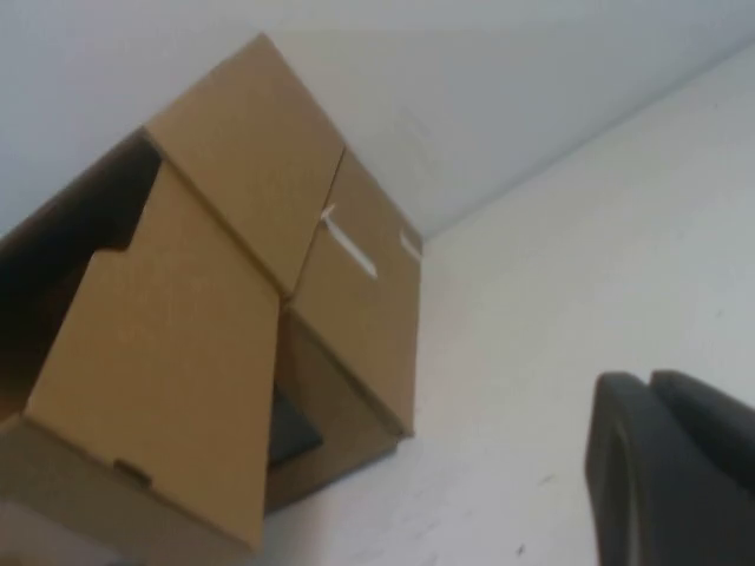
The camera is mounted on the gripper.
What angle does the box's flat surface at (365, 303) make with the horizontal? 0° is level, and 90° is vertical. 89°
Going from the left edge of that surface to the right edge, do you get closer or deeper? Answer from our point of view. Deeper
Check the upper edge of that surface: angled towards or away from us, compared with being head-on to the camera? Away
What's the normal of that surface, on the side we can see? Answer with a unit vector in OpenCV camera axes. [0.80, -0.50, -0.32]
